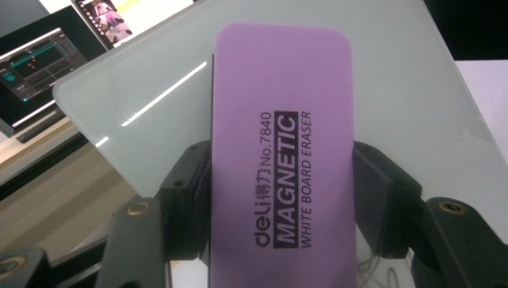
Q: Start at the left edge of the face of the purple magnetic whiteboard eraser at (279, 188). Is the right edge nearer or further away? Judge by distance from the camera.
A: further away
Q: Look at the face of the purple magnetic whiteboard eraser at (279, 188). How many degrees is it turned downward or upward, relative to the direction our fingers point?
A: up by 25°
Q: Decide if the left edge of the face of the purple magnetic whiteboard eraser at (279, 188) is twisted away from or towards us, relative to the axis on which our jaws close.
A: towards
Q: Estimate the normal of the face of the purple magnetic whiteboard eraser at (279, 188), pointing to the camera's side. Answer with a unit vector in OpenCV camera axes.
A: [0.14, -0.12, -0.98]
